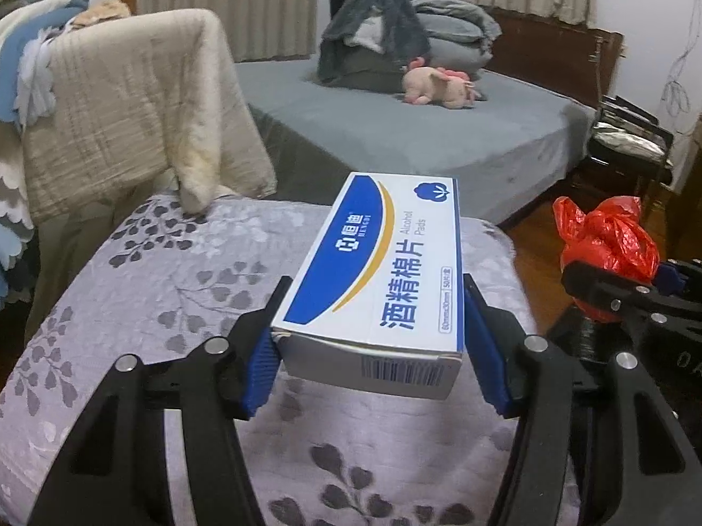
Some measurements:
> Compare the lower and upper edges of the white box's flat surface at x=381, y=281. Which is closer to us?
Lower.
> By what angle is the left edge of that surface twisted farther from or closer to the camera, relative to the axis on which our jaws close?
2° farther.
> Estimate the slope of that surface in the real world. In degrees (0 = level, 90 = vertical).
6°.
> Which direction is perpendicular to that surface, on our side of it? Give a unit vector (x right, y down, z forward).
[-0.06, -0.72, -0.69]
